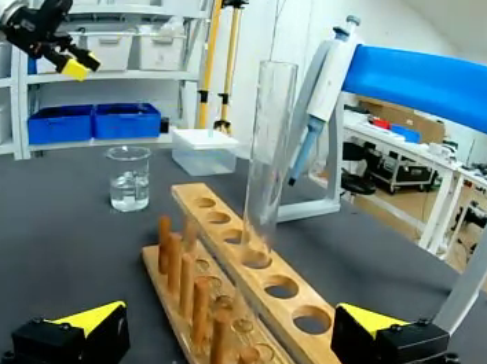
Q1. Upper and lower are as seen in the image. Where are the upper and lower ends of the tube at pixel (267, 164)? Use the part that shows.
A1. (279, 62) and (253, 266)

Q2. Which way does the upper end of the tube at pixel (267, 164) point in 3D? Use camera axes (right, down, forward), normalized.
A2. (0.09, -0.92, -0.38)

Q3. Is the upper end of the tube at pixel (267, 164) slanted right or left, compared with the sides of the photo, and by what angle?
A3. Right by 7 degrees.

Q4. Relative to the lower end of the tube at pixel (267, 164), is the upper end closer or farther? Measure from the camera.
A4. Closer.

